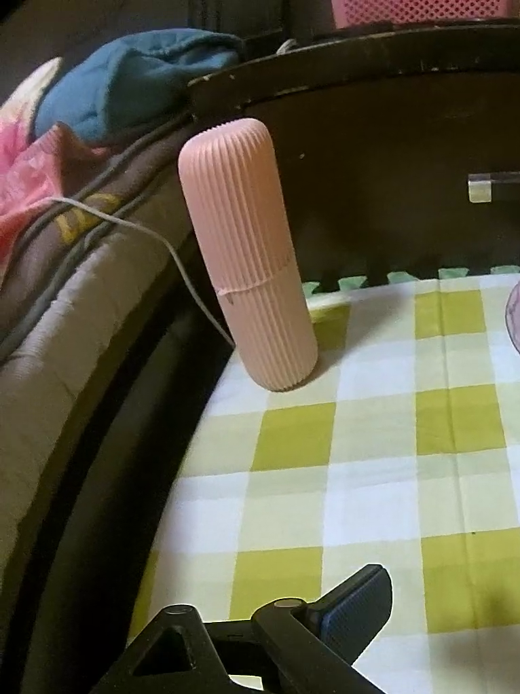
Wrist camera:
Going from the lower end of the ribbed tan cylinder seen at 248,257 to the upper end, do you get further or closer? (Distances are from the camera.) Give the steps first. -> Ends: upper 219,125; lower 289,388
Axis, lower to upper (right, down, forward): x=-0.31, y=-0.77, z=-0.55
Result: Closer.
